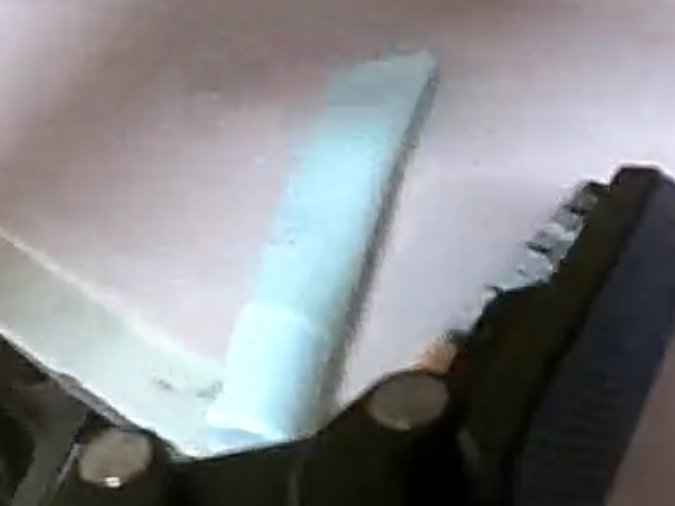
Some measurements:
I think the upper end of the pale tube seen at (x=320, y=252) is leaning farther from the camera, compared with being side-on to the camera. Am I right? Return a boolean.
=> True
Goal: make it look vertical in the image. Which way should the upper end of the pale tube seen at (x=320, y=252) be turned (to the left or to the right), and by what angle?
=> Turn it 17° to the left
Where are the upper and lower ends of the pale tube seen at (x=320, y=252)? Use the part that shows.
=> (x=396, y=38) and (x=260, y=469)
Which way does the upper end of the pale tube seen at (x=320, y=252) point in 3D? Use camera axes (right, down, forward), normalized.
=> x=0.28, y=-0.79, z=0.55
